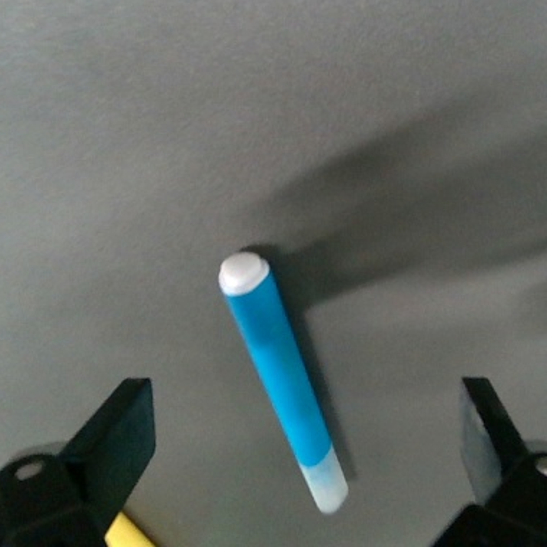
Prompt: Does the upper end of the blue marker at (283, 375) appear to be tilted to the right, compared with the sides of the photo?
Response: no

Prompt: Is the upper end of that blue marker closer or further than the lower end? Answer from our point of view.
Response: closer

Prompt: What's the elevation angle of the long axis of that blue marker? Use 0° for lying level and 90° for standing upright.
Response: 2°

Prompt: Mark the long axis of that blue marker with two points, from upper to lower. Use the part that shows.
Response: (234, 254) and (338, 509)

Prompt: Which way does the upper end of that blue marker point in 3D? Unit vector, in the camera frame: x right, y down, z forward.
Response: [-0.26, -0.71, -0.65]

